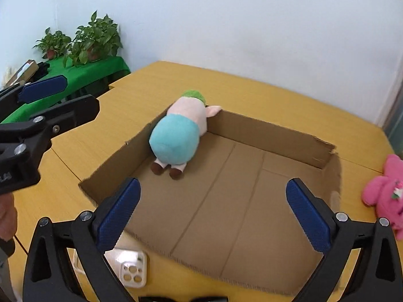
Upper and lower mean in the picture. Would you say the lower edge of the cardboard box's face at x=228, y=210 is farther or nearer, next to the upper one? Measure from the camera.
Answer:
nearer
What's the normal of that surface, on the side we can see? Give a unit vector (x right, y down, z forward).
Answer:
(0.03, -0.69, -0.73)
